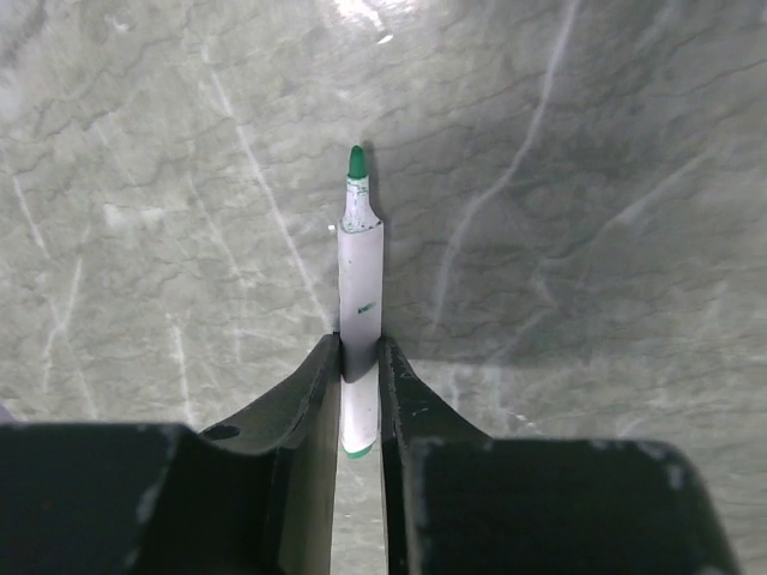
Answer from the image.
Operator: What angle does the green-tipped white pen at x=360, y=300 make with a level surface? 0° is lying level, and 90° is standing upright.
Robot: 2°
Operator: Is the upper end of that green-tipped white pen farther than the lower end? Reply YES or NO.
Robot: NO
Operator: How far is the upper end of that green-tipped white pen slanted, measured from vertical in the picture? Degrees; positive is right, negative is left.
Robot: 0
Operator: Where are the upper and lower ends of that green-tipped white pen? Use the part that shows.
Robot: x=360, y=145 and x=360, y=456
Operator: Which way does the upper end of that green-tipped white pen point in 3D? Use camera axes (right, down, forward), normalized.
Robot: x=0.02, y=-0.86, z=-0.52
